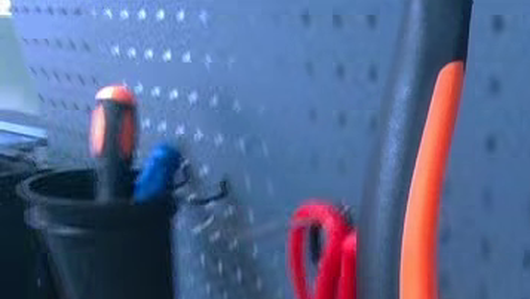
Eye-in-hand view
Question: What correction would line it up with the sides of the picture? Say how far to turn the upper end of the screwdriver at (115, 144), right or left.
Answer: Turn it left by 3°.

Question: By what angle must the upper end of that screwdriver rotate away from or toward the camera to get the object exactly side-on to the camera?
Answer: Turn it toward the camera by 7°.

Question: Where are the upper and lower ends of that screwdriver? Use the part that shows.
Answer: (117, 84) and (112, 202)

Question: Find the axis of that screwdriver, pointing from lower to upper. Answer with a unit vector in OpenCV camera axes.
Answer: [0.11, -0.98, 0.15]

